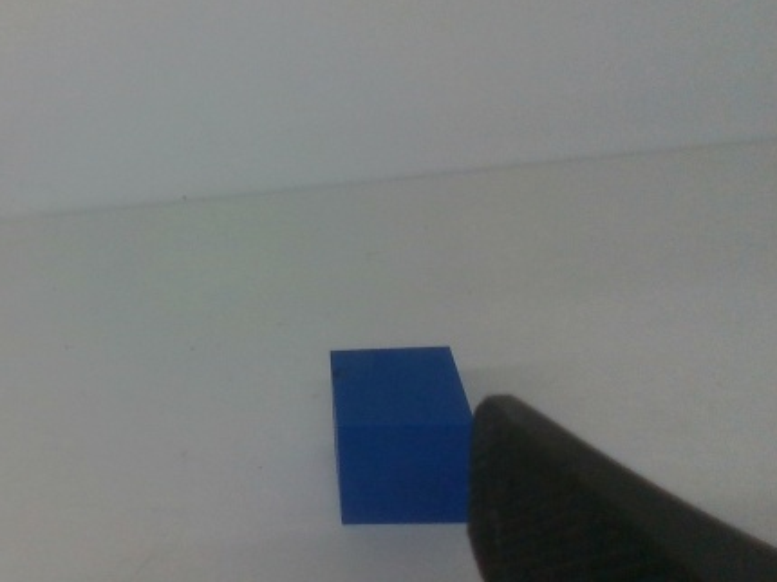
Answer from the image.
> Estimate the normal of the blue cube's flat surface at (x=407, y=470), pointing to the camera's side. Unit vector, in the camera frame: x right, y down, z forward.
x=0.08, y=0.57, z=-0.82
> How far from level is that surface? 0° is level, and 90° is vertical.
85 degrees
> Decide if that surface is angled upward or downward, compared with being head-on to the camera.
down
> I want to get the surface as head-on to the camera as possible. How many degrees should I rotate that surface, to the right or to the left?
turn it 7 degrees left
